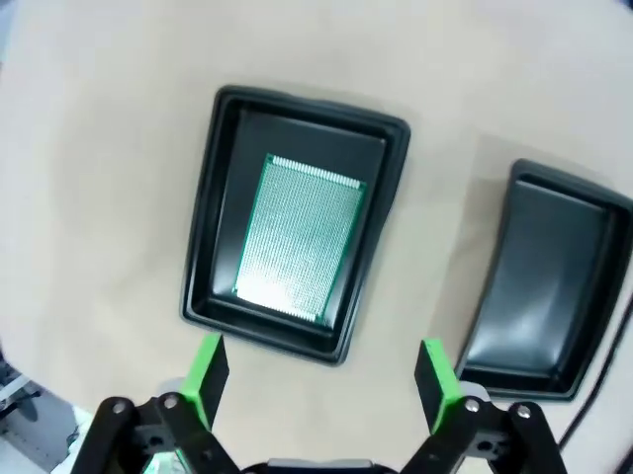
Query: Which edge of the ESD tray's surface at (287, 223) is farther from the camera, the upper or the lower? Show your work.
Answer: Normal (right, down, forward): (-0.14, 0.19, -0.97)
Result: lower
